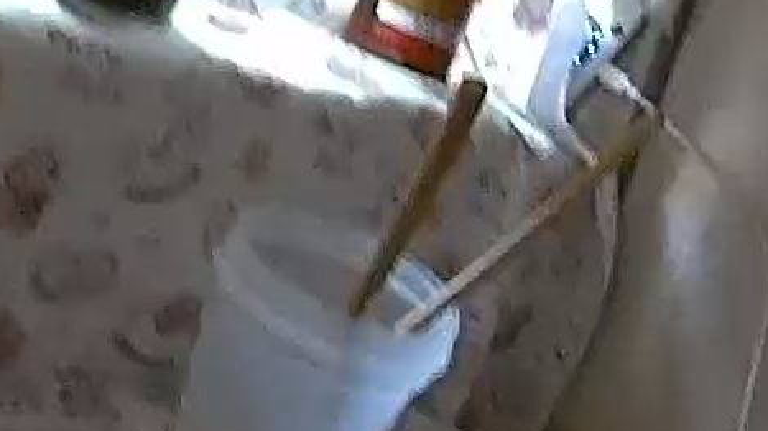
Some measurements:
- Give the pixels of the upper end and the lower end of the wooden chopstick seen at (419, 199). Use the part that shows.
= (482, 79) and (350, 317)
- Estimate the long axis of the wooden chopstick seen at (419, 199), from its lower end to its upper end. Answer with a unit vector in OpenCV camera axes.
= [0.32, -0.56, -0.76]
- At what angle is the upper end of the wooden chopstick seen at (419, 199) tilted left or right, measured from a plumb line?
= right by 5 degrees
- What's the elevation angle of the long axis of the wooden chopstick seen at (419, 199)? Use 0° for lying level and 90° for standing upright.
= 55 degrees
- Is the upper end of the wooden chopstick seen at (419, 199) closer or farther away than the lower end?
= closer
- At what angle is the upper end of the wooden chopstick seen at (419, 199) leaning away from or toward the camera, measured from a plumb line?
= toward the camera by 35 degrees
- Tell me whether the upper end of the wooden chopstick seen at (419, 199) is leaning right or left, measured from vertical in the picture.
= right
